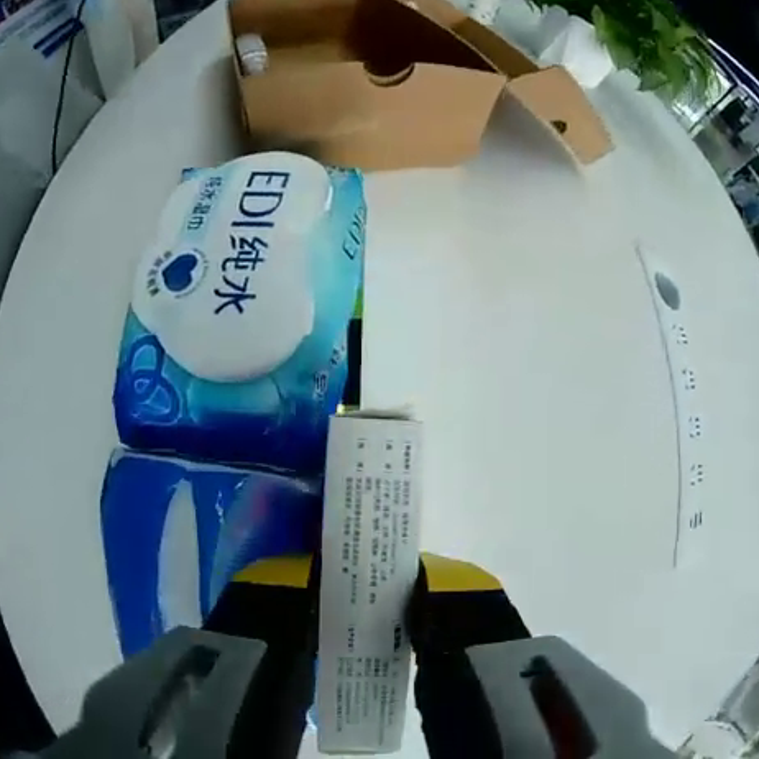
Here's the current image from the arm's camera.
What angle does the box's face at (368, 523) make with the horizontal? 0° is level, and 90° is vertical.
6°

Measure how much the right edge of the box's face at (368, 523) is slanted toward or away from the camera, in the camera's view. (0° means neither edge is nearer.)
6° away from the camera

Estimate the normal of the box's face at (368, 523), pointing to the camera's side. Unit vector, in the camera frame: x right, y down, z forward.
[0.13, -0.32, -0.94]

